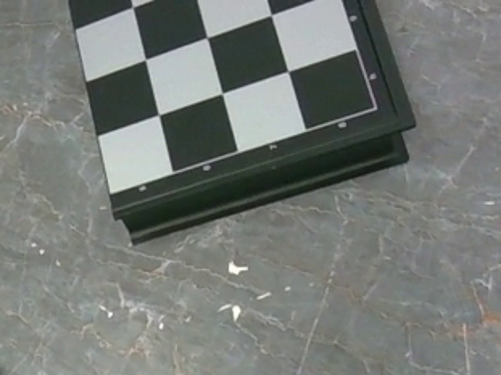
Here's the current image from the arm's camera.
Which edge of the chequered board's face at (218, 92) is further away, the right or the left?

the left edge

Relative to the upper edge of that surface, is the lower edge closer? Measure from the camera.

yes

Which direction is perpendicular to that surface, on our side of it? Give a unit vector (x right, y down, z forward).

(-0.12, -0.43, -0.89)

